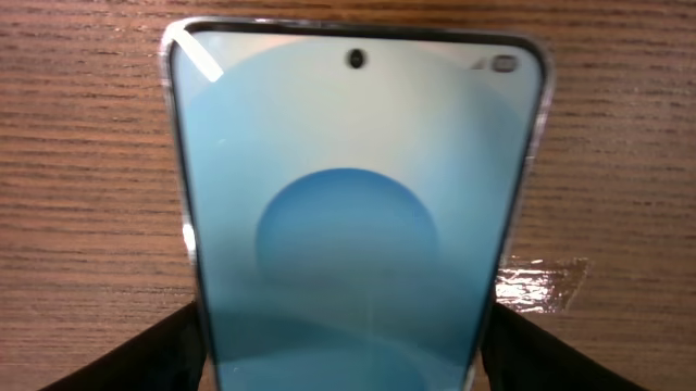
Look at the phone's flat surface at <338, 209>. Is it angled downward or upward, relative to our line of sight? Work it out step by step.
Normal (right, down, forward): [0.00, 0.39, -0.92]
Result: down

